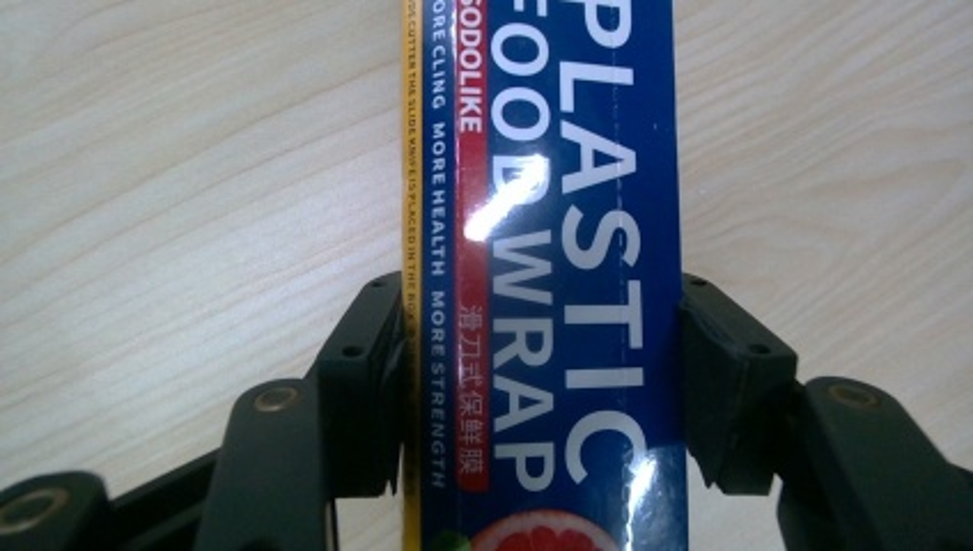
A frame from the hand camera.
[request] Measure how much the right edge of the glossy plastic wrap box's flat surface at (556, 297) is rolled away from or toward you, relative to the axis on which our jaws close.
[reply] Away by 7°
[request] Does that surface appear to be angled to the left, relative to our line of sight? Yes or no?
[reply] No
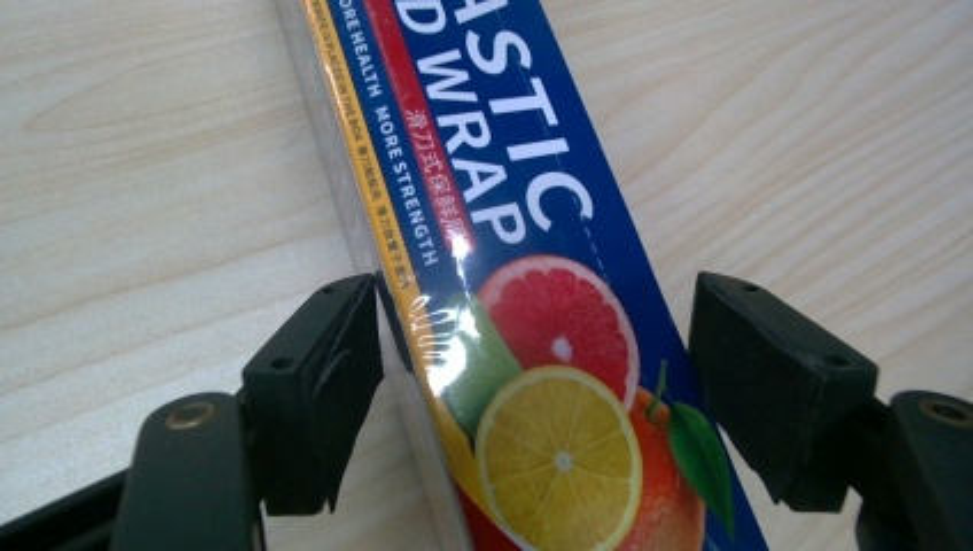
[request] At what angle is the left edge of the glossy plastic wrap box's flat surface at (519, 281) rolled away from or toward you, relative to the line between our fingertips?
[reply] Toward by 11°
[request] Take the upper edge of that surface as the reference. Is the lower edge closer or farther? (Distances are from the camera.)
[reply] Closer
